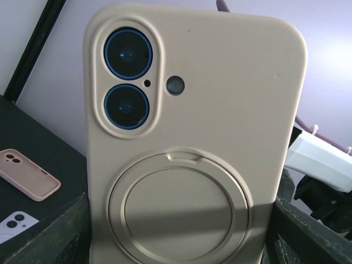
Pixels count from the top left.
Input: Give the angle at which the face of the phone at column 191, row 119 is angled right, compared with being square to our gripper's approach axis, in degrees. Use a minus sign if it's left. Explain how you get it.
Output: Normal (right, down, forward): x=-0.03, y=0.19, z=-0.98
Fingers: x=0.02, y=-0.42, z=0.91
Result: -1
